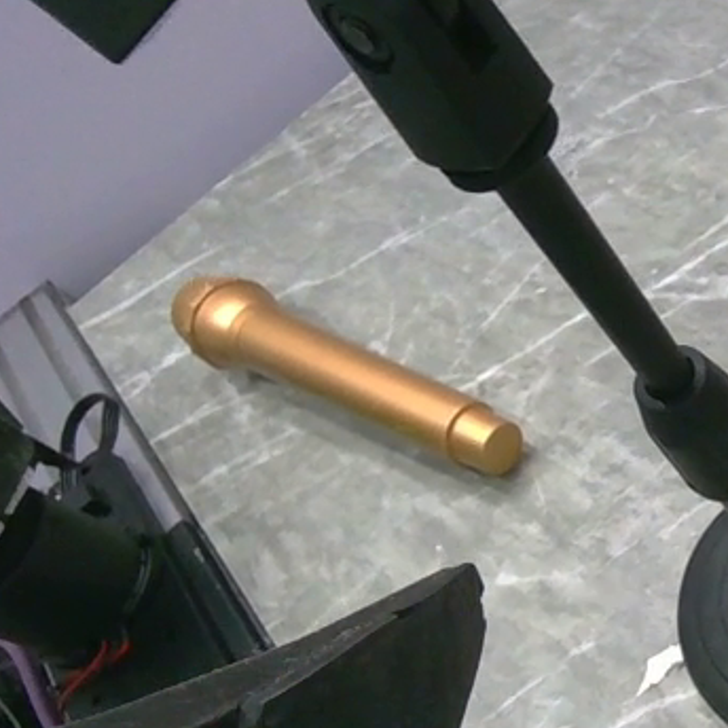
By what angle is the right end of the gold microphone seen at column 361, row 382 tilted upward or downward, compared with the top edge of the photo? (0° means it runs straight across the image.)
Down by 25°

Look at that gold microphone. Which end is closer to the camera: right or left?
Right

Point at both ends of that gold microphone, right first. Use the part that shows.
column 521, row 456 and column 175, row 296

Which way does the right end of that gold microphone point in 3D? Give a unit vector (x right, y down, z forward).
x=0.60, y=0.28, z=-0.75

